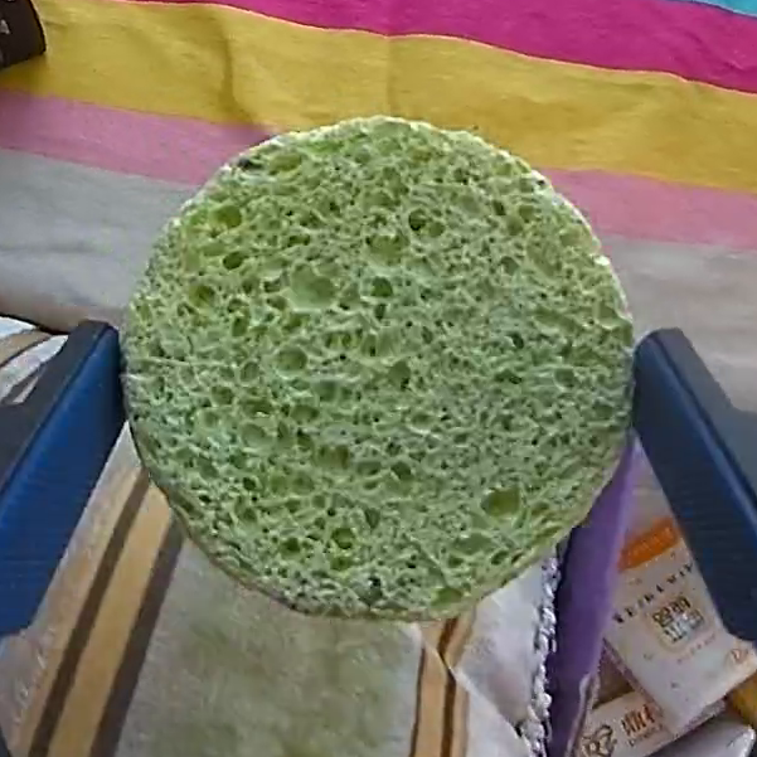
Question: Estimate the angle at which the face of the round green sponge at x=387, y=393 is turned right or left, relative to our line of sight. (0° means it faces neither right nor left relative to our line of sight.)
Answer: Right by 5°.

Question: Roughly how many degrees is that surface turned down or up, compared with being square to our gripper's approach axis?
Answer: Up by 36°.

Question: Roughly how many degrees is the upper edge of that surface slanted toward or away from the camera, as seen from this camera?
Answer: Away by 1°.

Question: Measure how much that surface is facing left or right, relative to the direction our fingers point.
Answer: Right by 5°.

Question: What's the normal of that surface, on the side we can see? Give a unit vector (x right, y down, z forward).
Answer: [0.08, -0.04, -1.00]

